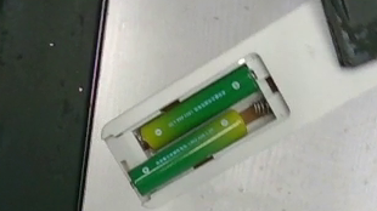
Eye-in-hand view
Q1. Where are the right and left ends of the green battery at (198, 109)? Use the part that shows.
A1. (254, 75) and (143, 142)

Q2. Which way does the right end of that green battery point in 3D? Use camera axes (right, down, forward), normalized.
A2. [0.84, -0.51, -0.17]

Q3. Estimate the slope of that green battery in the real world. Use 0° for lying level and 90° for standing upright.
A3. 15 degrees

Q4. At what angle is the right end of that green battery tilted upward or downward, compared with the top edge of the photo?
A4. upward by 31 degrees

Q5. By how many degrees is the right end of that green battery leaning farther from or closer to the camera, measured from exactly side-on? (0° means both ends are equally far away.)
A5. closer to the camera by 9 degrees

